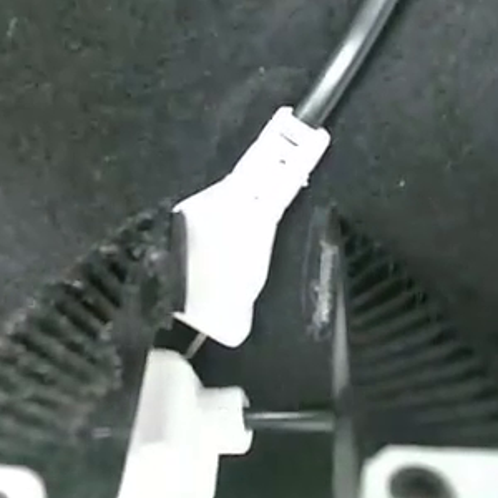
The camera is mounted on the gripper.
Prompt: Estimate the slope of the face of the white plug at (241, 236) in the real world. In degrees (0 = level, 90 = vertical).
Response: 20 degrees

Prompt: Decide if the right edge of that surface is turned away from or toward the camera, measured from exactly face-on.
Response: toward

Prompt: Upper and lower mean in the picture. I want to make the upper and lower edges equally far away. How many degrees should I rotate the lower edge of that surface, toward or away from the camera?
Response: turn it 12 degrees toward the camera

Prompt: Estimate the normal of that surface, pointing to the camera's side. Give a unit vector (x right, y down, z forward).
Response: x=-0.16, y=0.22, z=-0.96

